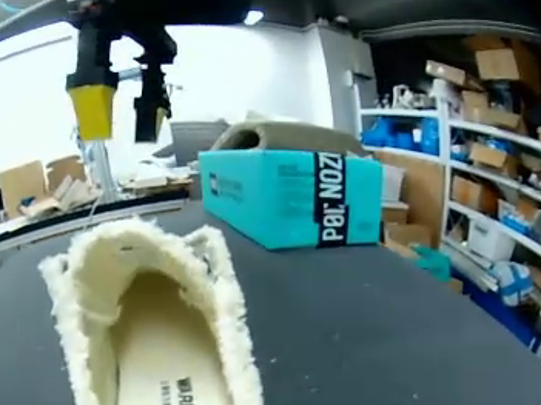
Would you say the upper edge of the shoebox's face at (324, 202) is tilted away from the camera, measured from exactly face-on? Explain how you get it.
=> Normal (right, down, forward): (0.44, 0.16, -0.89)
Result: No.
